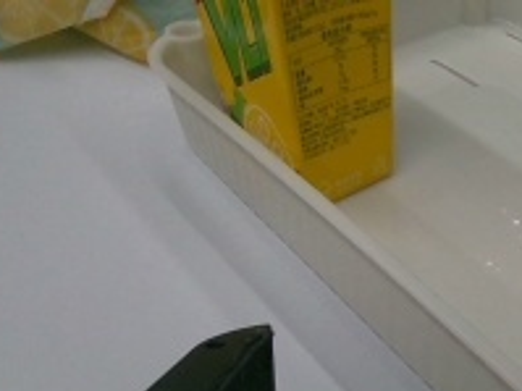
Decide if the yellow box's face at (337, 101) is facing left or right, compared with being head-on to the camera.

right

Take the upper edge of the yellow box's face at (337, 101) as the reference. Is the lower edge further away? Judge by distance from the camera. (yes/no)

yes

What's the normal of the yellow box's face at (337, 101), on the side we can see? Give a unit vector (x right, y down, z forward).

[0.44, 0.48, -0.76]

